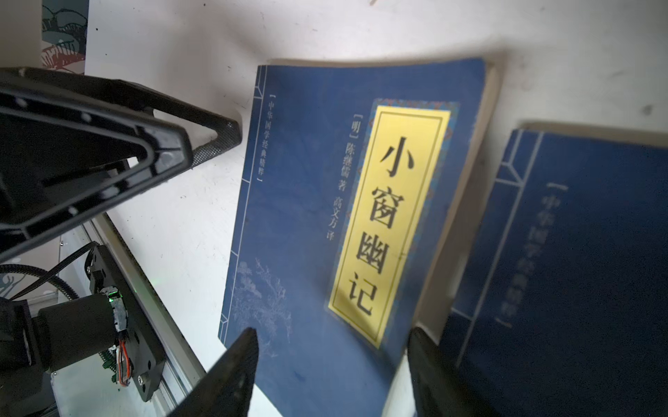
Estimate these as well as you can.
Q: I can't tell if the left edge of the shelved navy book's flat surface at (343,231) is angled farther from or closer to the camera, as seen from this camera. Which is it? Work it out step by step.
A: Normal (right, down, forward): (-0.58, 0.06, -0.81)
Result: Farther.
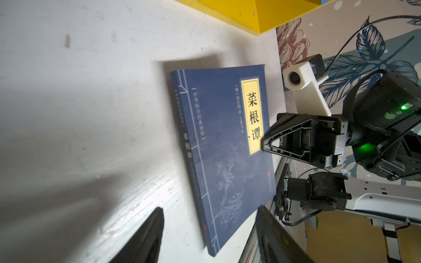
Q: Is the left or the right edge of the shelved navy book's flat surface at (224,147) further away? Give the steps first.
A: Normal (right, down, forward): (0.62, 0.05, -0.78)
Result: Right.
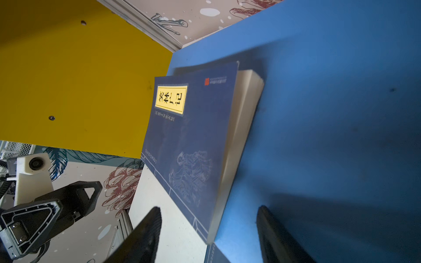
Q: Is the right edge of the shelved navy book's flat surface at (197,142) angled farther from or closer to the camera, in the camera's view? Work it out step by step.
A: Normal (right, down, forward): (-0.76, -0.09, -0.65)
Result: Closer.
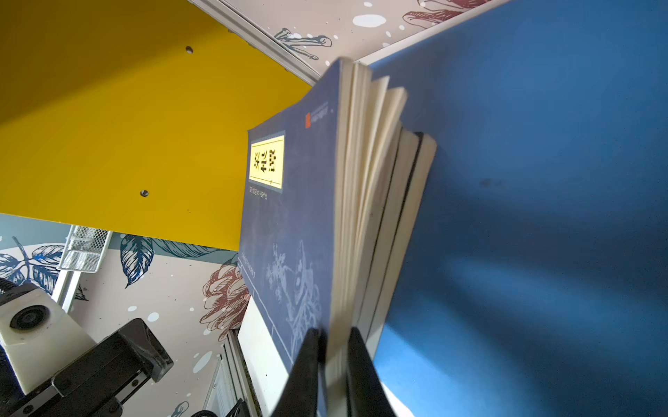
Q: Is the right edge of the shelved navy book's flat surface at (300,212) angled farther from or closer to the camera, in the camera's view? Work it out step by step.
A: Normal (right, down, forward): (-0.87, -0.04, -0.49)
Result: Closer.
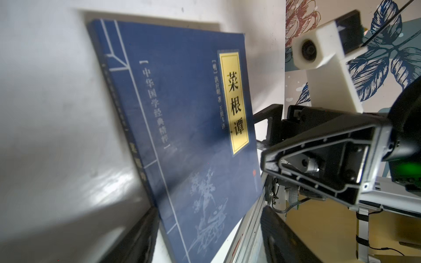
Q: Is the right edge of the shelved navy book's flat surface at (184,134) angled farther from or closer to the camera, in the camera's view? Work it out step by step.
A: Normal (right, down, forward): (0.73, 0.10, -0.67)
Result: Farther.
